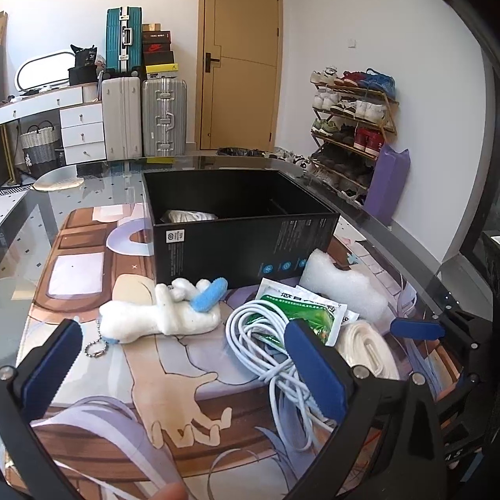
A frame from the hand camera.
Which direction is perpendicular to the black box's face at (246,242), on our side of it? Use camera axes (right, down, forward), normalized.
x=0.43, y=0.57, z=-0.70
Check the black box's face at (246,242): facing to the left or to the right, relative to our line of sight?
Right.
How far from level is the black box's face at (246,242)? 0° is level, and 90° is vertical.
89°.
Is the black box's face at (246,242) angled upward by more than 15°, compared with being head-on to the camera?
No.
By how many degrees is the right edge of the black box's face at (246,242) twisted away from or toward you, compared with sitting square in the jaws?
Away by 13°.
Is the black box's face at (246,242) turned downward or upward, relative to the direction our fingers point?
Down.
